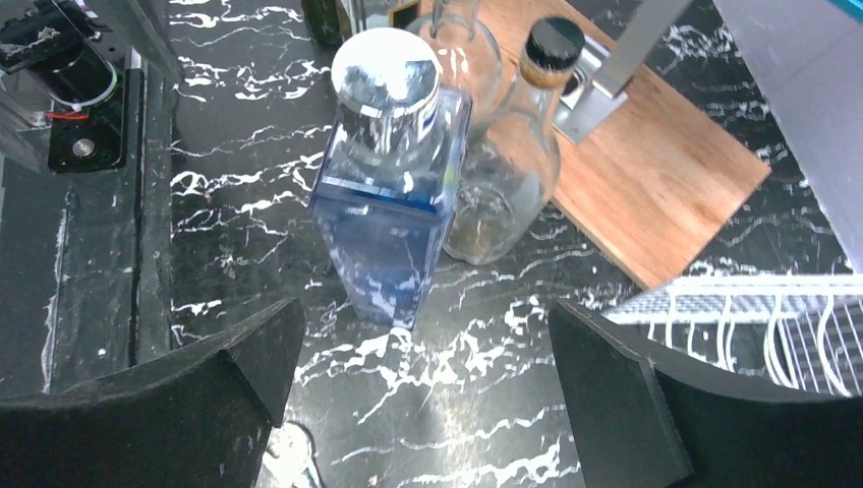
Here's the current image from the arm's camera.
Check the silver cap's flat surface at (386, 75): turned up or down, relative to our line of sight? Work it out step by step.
Normal (right, down, forward): x=0.13, y=-0.28, z=-0.95
Result: up
